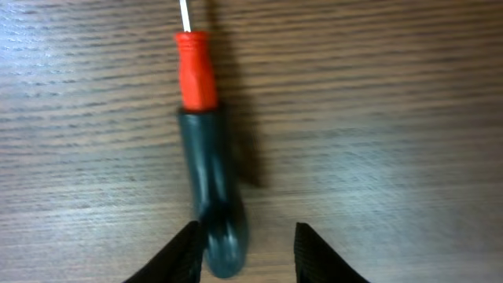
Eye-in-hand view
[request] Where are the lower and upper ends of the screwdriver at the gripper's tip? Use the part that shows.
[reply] 232,276 and 181,0
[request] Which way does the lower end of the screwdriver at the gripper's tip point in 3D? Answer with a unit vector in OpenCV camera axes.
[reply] [0.12, 0.95, 0.29]
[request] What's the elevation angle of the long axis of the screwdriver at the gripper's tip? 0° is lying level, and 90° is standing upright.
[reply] 6 degrees
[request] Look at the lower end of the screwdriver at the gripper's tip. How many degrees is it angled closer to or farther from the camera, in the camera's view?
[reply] 20 degrees farther from the camera
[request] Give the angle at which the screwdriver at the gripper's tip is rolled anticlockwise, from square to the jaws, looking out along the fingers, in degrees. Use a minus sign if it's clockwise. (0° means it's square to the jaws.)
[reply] 8
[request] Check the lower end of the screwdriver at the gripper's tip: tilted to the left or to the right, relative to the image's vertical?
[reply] To the right
